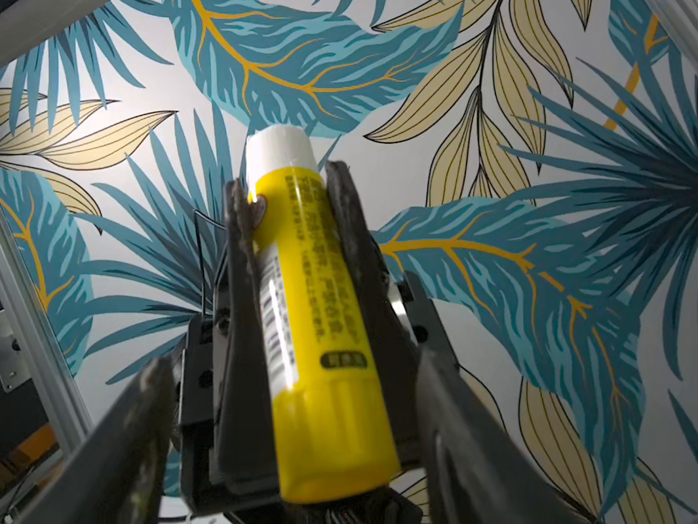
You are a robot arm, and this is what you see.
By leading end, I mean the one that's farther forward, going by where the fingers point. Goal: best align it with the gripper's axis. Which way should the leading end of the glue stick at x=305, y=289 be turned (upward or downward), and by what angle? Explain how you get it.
Ends: upper x=275, y=125; lower x=342, y=497
Axis, lower to upper (right, down, forward): (-0.23, -0.82, 0.53)
Fingers: (-0.09, -0.68, 0.73)
Result: Turn it down by 14 degrees.
